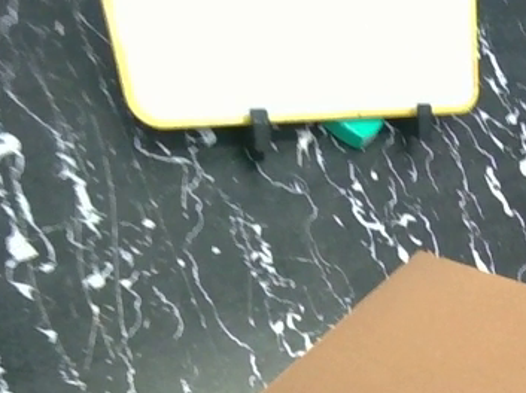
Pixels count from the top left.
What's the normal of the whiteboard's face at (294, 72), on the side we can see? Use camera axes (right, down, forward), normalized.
[0.27, 0.04, -0.96]
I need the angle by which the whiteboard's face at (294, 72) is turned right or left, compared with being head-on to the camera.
Right by 19°
